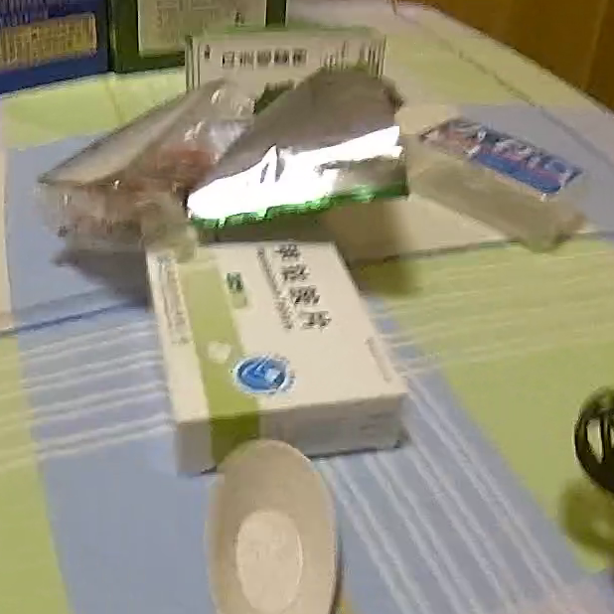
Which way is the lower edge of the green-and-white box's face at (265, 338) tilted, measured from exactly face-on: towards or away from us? Towards
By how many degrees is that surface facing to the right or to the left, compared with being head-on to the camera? 3 degrees right
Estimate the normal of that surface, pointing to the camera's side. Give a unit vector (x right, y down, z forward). x=0.07, y=-0.80, z=-0.60
